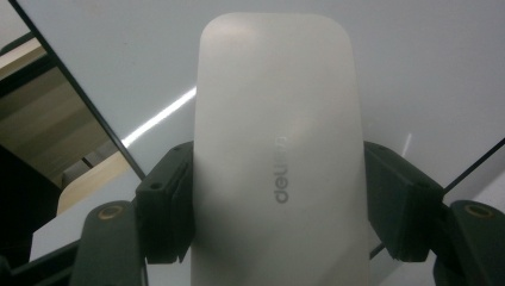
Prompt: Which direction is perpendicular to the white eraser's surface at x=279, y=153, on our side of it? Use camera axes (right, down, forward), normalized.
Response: [0.02, -0.19, -0.98]

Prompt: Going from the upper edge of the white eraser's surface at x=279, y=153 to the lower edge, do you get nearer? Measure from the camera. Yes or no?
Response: yes

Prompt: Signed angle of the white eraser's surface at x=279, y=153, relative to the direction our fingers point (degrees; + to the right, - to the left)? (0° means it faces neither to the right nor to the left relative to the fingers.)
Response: 2

